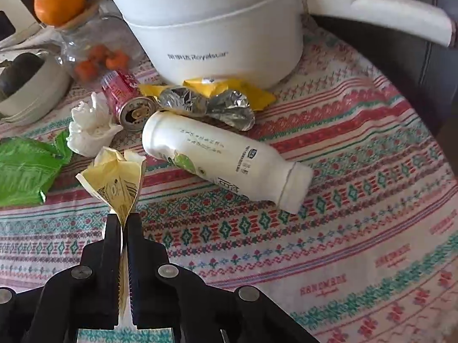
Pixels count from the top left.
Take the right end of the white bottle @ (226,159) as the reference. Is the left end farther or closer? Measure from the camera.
farther
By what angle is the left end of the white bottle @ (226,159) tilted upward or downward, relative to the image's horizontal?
up by 23°
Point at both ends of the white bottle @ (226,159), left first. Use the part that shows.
(144,126) and (306,194)
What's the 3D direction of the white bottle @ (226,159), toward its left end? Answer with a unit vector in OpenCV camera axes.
(-0.87, -0.37, 0.32)
